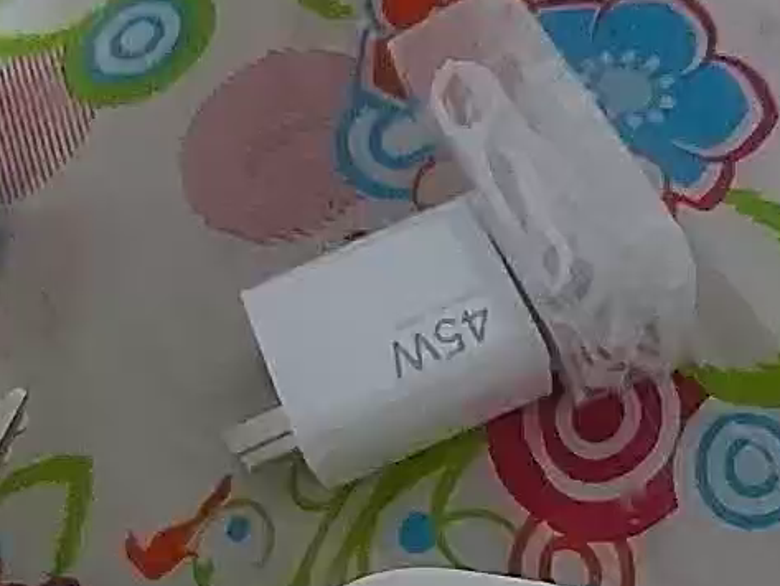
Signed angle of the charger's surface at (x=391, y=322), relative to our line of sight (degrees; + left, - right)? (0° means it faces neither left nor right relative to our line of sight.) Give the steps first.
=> Normal (right, down, forward): x=-0.16, y=-0.45, z=-0.88
Result: 10
